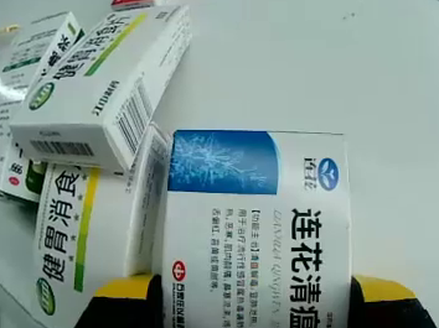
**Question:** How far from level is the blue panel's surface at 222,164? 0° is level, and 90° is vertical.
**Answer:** 2 deg

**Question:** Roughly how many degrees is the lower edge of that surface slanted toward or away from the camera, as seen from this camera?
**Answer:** toward the camera by 19 deg

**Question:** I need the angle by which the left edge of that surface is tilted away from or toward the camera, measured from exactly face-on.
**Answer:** away from the camera by 7 deg

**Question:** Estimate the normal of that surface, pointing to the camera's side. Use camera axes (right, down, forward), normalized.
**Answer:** (-0.12, -0.32, -0.94)

